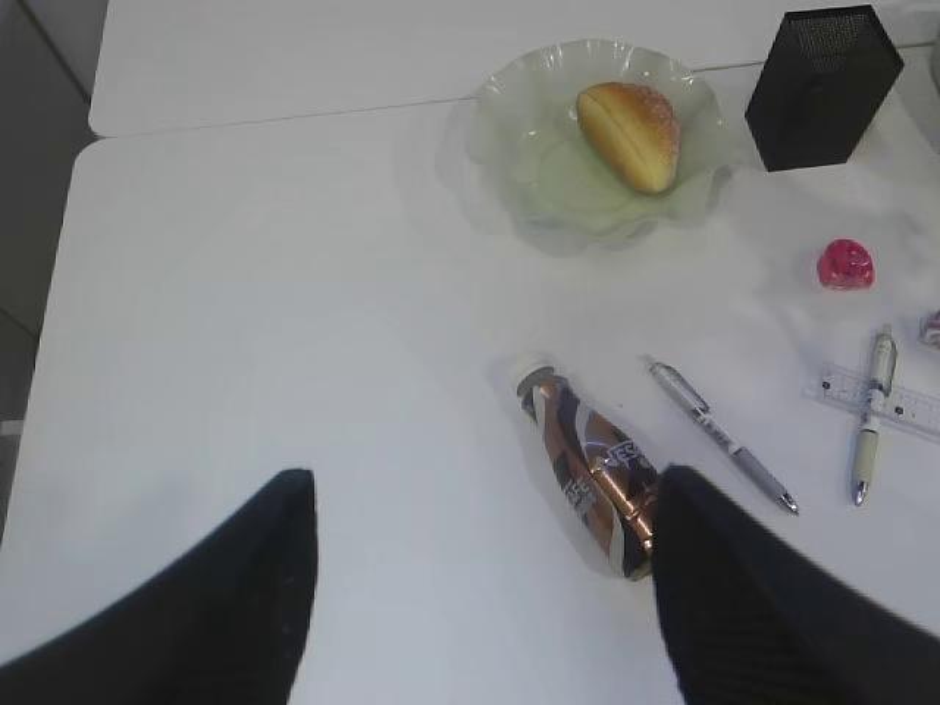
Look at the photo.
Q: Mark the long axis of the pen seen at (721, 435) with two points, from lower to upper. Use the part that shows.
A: (796, 515) and (652, 362)
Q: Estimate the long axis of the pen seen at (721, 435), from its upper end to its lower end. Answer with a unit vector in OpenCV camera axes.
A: x=0.56, y=0.72, z=-0.41
